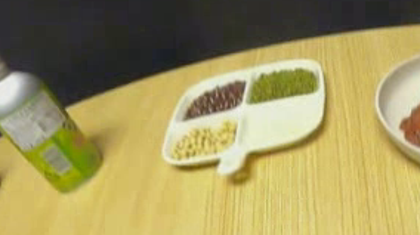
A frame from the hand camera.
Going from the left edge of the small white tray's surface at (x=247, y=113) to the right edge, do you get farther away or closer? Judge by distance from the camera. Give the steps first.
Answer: Normal (right, down, forward): (-0.36, -0.78, -0.50)
Result: closer
